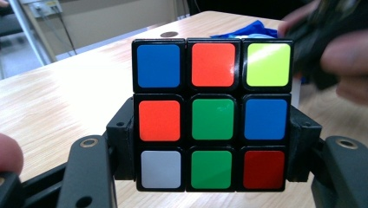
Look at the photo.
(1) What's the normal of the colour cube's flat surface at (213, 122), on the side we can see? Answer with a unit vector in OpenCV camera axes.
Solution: x=-0.05, y=0.10, z=-0.99
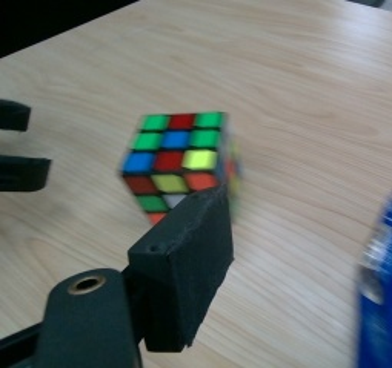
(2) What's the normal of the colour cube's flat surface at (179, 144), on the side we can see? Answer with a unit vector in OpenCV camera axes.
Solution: x=-0.29, y=-0.64, z=-0.71
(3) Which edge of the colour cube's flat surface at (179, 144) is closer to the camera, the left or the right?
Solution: the right edge
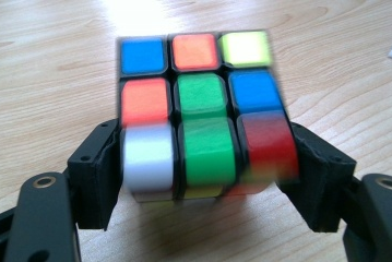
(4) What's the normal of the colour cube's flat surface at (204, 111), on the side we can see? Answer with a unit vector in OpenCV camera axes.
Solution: x=0.08, y=-0.38, z=-0.92
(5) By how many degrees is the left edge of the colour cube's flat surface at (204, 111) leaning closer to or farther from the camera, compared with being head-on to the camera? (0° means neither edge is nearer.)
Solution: 7 deg closer to the camera
